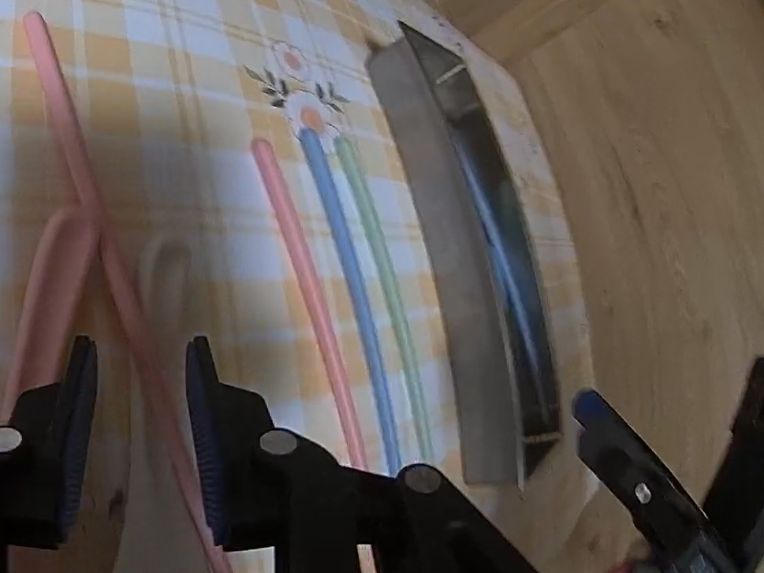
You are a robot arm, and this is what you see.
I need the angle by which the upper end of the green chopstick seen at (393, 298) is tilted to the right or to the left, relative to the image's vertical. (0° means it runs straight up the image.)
15 deg left
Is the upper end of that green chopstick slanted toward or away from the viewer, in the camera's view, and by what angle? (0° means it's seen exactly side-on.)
2 deg toward
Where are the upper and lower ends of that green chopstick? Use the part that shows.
(339, 135) and (428, 464)
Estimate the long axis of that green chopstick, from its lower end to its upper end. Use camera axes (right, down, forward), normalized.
(-0.29, -0.96, -0.01)
